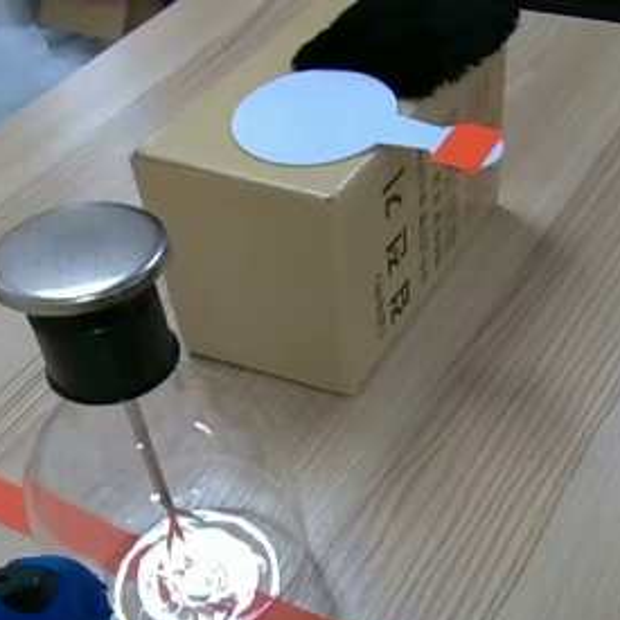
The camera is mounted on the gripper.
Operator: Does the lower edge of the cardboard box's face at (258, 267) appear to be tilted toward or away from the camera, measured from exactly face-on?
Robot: away from the camera
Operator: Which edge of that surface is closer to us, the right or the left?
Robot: the right edge
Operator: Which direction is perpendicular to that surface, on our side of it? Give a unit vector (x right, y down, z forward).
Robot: x=-0.48, y=0.58, z=-0.66
